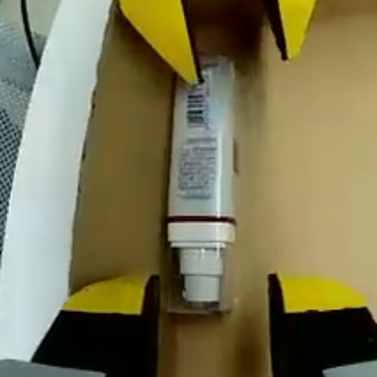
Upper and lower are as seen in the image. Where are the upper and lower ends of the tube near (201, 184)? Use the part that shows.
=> (208, 58) and (196, 310)
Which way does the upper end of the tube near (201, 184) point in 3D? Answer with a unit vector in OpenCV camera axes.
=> x=0.06, y=-0.98, z=0.18
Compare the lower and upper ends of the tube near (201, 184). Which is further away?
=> upper
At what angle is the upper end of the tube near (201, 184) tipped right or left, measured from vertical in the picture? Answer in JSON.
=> {"direction": "right", "degrees": 3}
